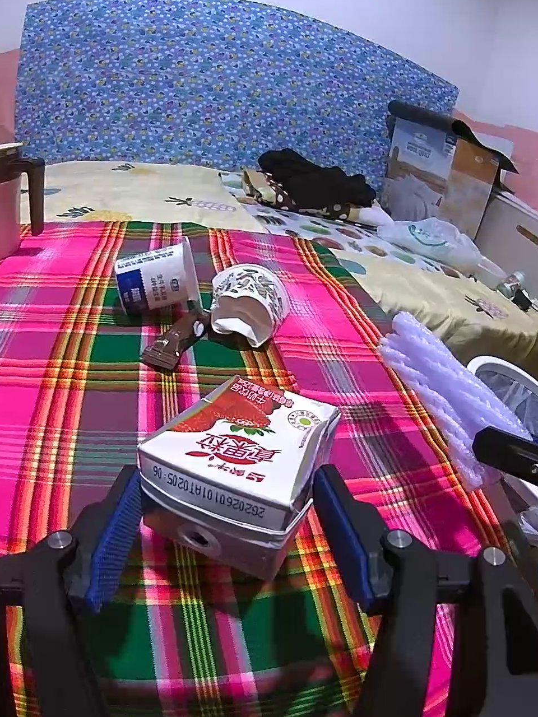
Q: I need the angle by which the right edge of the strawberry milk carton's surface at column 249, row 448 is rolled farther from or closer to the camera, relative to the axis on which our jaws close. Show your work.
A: Normal (right, down, forward): x=0.19, y=-0.92, z=-0.34
Line between the fingertips: x=0.99, y=0.01, z=0.12
Result: 8° farther from the camera.
